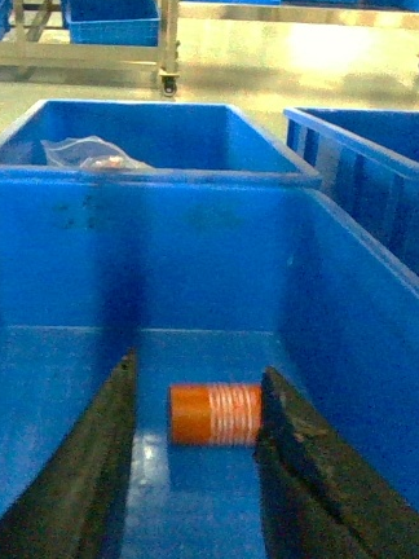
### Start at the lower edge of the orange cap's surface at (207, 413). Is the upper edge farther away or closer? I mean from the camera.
Farther away

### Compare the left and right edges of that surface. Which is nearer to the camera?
Left

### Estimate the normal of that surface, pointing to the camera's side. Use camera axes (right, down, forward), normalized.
(0.26, -0.50, -0.82)

